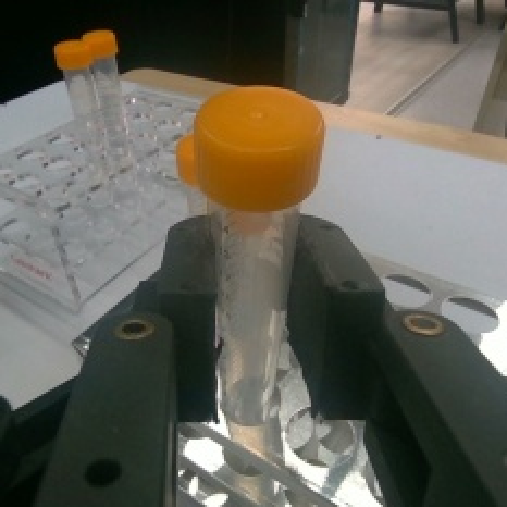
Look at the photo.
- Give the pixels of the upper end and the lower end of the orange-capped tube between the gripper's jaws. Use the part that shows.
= (257, 88) and (250, 425)
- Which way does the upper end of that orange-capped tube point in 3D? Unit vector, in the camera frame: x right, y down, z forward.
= (0.01, -0.68, -0.73)
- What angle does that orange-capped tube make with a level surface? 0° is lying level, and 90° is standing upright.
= 81°.
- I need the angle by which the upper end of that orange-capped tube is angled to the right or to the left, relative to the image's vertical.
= 1° to the right.
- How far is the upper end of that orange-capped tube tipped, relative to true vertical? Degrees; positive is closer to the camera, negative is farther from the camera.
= 9
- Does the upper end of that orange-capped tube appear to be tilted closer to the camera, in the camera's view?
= Yep.
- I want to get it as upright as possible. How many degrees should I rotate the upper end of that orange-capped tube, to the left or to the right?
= Turn it 1° to the left.
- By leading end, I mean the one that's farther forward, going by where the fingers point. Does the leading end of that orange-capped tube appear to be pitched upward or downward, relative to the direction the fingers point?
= Downward.
